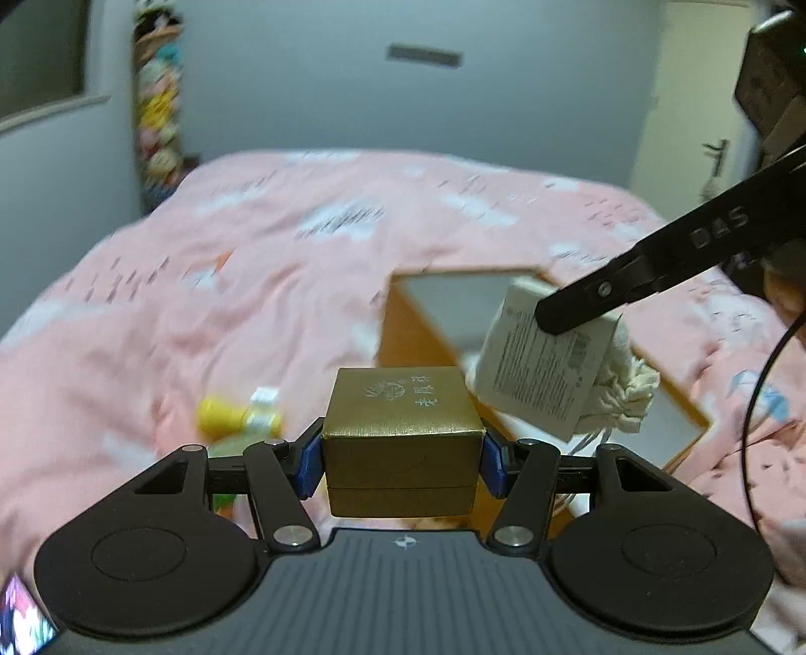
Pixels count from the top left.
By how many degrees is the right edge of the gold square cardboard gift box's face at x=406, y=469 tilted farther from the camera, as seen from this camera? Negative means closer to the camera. 2
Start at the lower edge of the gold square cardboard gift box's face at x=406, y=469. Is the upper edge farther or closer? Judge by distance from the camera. Closer.
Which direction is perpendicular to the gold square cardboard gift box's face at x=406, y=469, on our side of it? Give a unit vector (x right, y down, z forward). (0.02, 0.22, -0.98)
